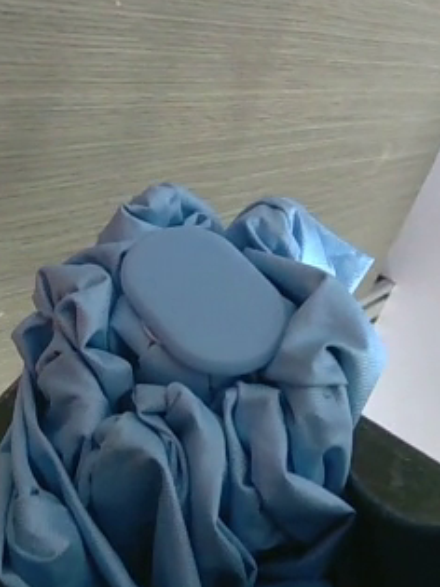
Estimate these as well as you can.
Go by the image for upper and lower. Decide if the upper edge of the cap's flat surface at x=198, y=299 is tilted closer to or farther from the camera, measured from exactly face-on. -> Farther.
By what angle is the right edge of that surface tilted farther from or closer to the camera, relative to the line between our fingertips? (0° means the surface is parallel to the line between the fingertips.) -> Farther by 4°.
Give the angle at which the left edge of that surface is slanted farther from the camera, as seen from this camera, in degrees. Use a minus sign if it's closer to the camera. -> -6
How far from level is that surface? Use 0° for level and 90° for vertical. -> 88°.
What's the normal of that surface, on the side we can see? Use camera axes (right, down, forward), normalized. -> (0.10, -0.67, -0.74)
